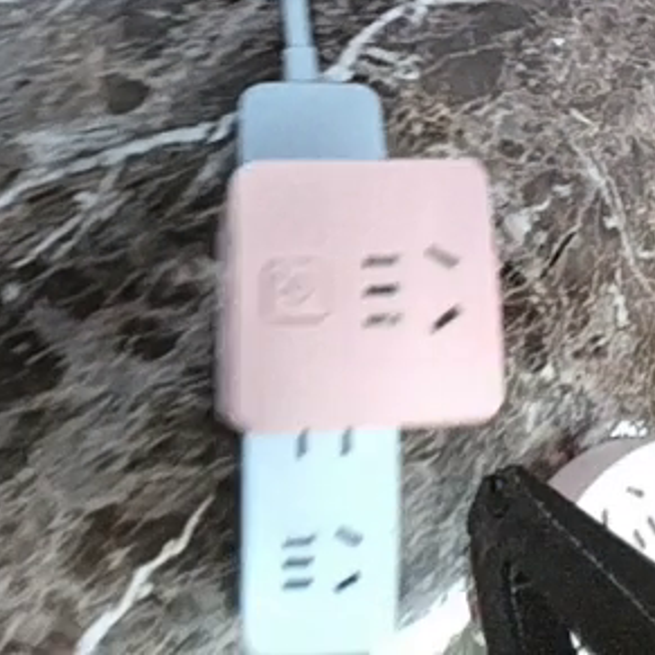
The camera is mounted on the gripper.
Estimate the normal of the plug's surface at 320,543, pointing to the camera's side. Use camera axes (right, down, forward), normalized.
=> x=0.19, y=-0.10, z=-0.98
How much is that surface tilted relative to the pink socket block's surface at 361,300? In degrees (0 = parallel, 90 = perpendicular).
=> 1 deg
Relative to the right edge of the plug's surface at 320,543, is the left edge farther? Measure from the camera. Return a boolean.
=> false
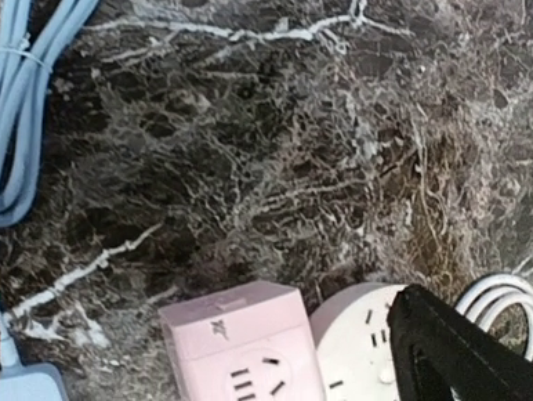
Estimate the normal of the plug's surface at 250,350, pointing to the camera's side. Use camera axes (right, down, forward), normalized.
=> x=0.32, y=-0.10, z=-0.94
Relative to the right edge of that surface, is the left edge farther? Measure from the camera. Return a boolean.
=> false
